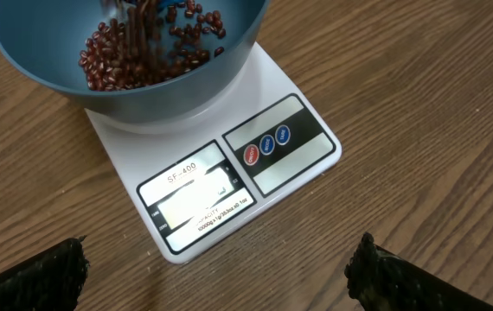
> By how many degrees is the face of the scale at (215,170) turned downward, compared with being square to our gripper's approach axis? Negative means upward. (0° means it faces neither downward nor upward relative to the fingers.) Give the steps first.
Normal (right, down, forward): (0.09, -0.29, -0.95)
Fingers: (-0.07, -0.44, 0.90)
Result: -43
